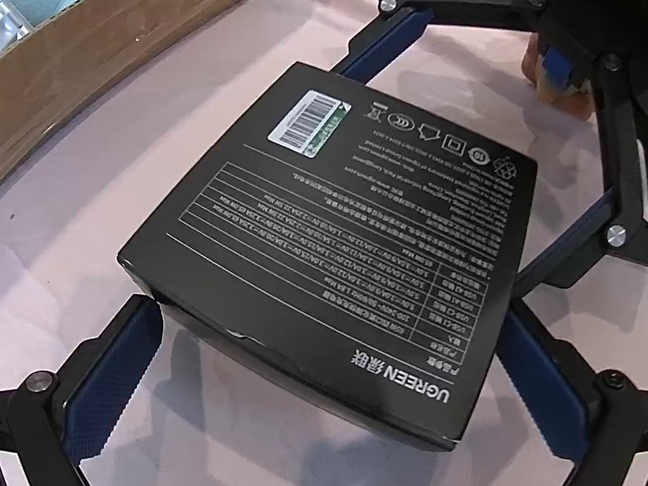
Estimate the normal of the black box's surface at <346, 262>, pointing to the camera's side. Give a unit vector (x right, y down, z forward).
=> (0.07, -0.45, -0.89)
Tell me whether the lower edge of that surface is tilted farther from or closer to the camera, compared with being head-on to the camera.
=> Closer
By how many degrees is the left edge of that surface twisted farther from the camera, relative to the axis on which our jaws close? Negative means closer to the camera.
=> -3
